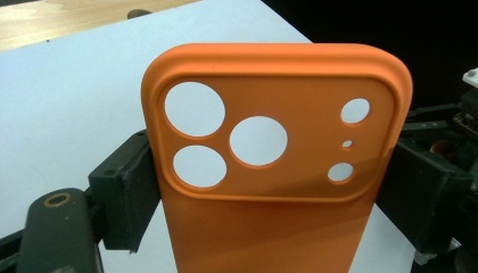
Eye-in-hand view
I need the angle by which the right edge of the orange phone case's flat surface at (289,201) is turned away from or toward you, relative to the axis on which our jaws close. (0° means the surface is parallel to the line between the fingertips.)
toward me by 2 deg
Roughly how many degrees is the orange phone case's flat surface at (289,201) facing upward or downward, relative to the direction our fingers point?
downward by 9 deg
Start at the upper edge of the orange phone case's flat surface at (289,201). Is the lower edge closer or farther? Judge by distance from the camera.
farther
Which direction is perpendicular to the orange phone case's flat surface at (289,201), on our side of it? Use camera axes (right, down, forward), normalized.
[-0.02, 0.44, -0.90]
